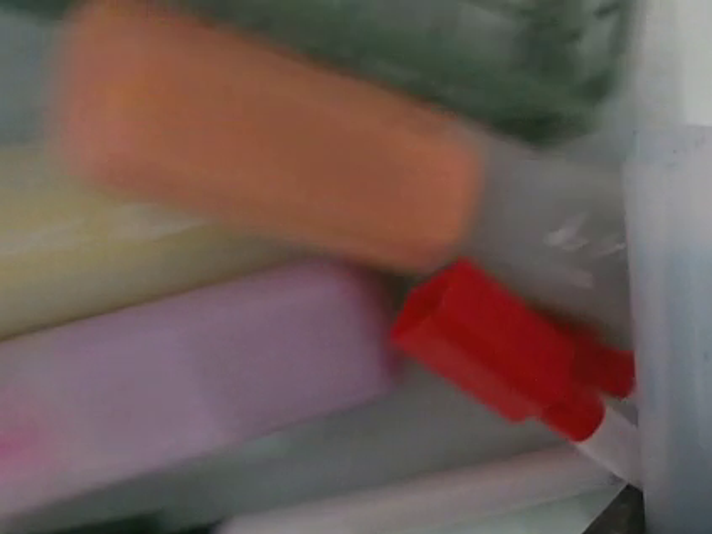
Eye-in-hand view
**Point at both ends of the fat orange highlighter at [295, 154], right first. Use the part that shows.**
[473, 214] and [57, 73]

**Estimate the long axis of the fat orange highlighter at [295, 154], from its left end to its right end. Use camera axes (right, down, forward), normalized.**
x=0.97, y=0.26, z=0.01

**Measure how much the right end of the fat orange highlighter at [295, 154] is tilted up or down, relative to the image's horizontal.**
Down by 19 degrees

